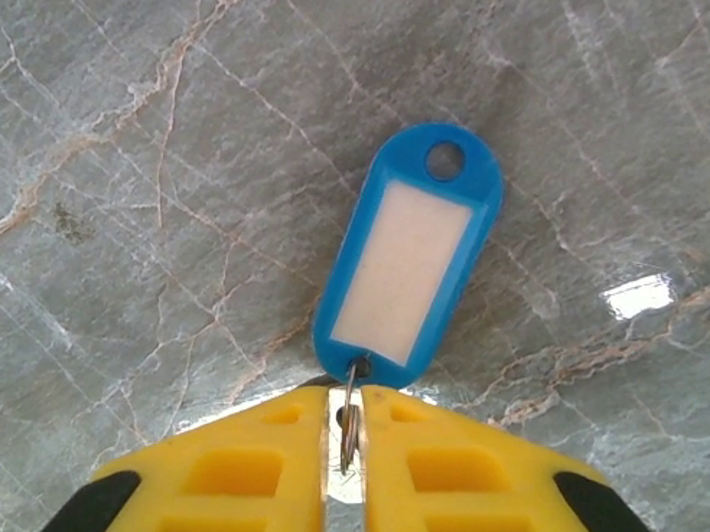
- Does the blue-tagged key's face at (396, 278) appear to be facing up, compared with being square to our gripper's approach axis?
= Yes.
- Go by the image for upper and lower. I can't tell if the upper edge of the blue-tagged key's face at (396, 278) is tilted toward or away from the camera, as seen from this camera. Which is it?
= Toward.
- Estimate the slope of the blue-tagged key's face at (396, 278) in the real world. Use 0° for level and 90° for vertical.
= 1°.
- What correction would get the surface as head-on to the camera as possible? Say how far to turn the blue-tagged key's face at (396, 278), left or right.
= Turn it 4° right.
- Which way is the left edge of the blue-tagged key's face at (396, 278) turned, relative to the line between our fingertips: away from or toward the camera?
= Away.
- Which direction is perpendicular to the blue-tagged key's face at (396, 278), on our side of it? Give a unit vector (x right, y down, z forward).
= x=-0.14, y=0.32, z=-0.94
